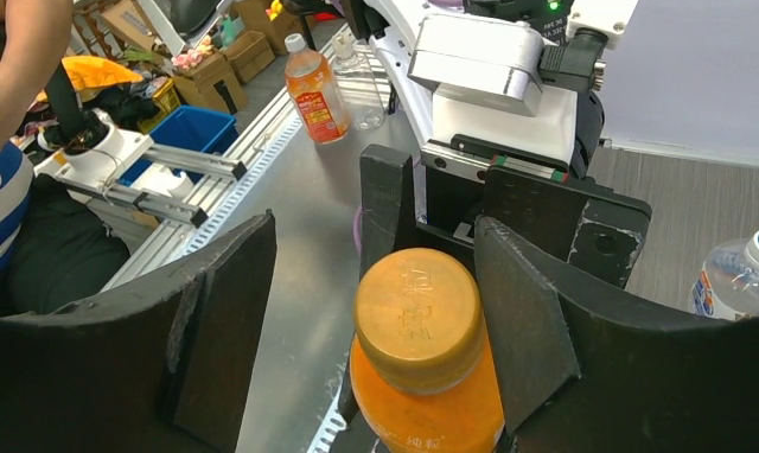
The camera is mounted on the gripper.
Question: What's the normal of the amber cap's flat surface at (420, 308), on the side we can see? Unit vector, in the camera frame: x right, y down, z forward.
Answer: x=-0.20, y=-0.58, z=-0.79

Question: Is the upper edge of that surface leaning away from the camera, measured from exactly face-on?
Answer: yep

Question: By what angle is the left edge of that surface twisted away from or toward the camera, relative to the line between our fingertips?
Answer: 12 deg away

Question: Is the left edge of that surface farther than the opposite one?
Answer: yep

